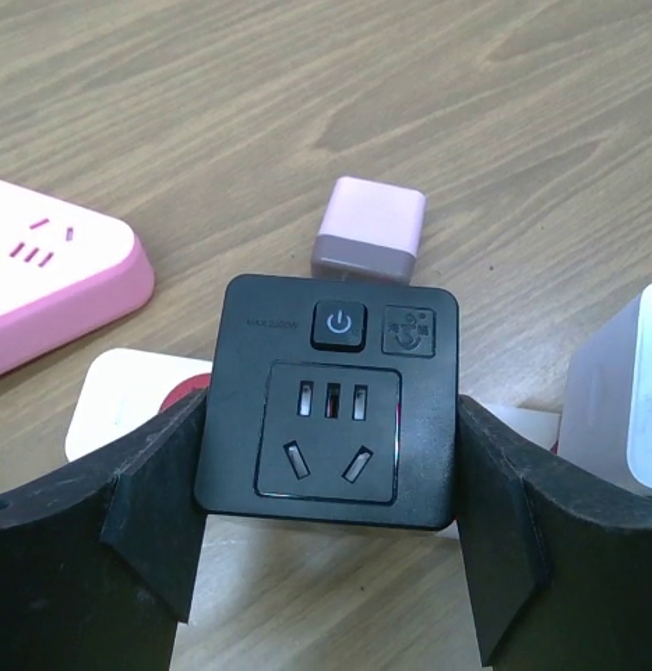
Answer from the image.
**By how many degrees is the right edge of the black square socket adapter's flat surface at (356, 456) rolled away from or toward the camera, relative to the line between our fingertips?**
away from the camera by 1°

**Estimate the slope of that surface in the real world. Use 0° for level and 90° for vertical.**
0°

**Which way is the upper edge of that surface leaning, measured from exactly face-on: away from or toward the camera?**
away from the camera

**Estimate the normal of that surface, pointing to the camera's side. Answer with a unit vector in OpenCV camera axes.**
(-0.04, -0.36, -0.93)

